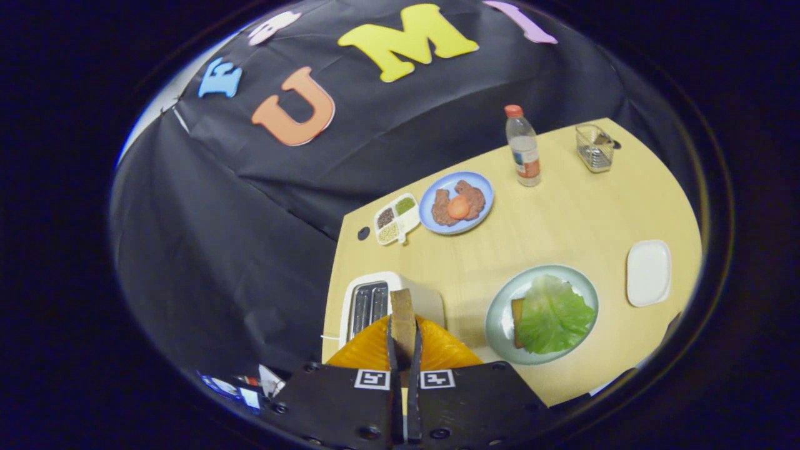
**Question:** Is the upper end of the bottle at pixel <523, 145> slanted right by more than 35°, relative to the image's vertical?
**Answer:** nope

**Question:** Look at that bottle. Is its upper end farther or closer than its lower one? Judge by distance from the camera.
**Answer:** closer

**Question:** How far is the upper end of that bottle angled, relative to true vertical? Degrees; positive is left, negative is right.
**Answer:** -2

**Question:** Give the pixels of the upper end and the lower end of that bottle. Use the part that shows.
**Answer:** <511, 105> and <530, 186>

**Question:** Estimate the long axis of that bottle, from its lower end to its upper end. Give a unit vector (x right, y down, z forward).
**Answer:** x=-0.49, y=-0.62, z=-0.61

